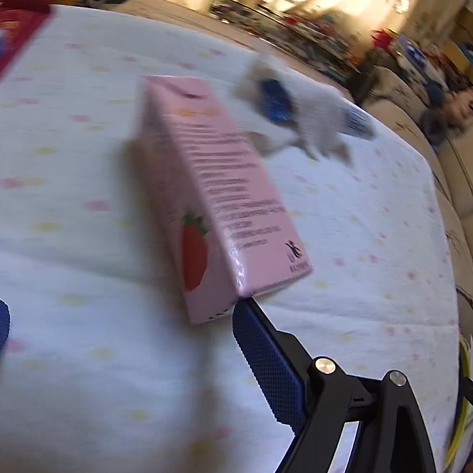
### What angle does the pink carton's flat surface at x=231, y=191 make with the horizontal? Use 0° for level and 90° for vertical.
2°

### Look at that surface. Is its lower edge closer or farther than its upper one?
closer

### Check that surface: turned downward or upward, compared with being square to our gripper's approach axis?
upward

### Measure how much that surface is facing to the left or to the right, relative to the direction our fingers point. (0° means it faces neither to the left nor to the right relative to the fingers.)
8° to the right

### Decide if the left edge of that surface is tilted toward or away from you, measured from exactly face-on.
toward me

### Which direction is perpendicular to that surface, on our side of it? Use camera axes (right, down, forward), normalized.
[0.46, -0.41, -0.79]

